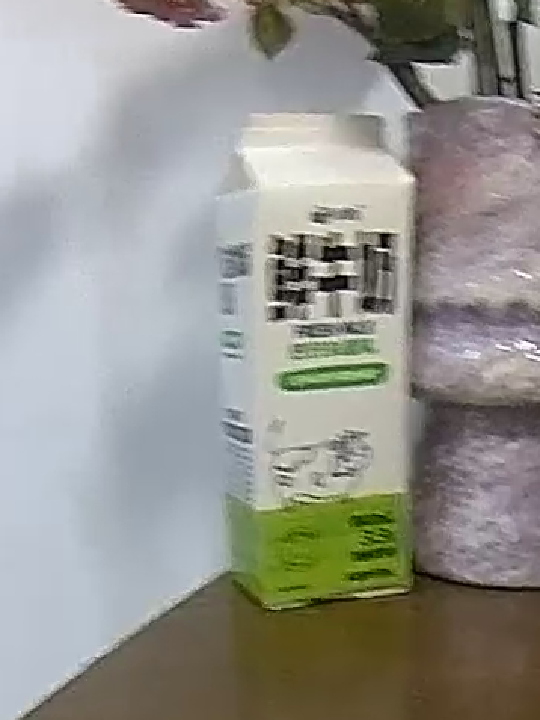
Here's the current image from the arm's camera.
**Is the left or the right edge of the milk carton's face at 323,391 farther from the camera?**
the right edge

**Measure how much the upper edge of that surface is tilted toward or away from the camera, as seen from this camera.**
toward the camera by 5°

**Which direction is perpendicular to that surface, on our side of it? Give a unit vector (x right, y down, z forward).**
x=0.24, y=0.05, z=-0.97

